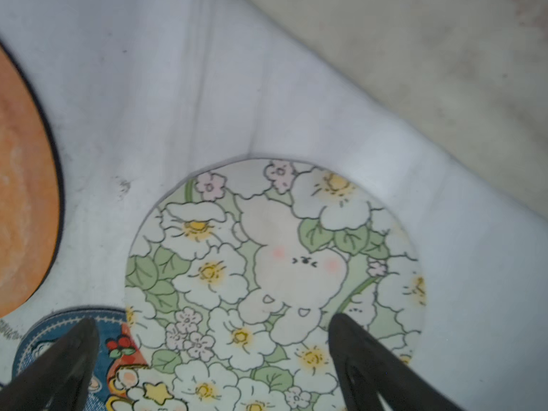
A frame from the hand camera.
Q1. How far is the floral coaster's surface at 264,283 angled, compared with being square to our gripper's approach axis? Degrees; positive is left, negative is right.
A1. 6

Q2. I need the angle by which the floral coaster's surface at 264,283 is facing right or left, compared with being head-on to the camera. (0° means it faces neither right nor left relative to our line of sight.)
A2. 5° right

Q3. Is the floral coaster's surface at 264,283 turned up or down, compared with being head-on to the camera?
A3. Down

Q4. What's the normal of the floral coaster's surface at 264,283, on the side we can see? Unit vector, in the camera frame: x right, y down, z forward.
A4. (0.13, 0.31, -0.94)

